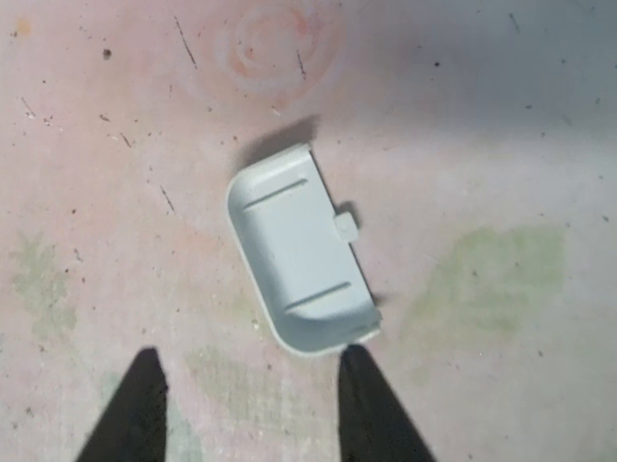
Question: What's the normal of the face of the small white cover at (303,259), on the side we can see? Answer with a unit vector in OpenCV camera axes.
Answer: [-0.07, 0.26, -0.96]

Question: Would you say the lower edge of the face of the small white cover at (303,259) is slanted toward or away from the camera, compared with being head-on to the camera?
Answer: away

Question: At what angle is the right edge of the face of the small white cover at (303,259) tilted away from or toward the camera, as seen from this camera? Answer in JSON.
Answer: {"direction": "toward", "degrees": 5}

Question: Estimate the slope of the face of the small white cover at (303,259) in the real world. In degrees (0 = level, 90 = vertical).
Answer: 1 deg

